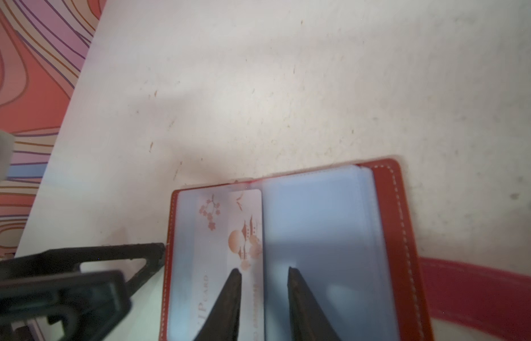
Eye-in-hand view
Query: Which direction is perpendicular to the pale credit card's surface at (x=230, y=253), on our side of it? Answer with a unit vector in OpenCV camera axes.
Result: [-0.46, -0.19, -0.86]
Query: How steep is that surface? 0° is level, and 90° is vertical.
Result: 2 deg
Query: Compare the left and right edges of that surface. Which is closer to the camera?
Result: right
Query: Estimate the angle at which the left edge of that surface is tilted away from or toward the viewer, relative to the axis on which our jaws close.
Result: away by 29 deg
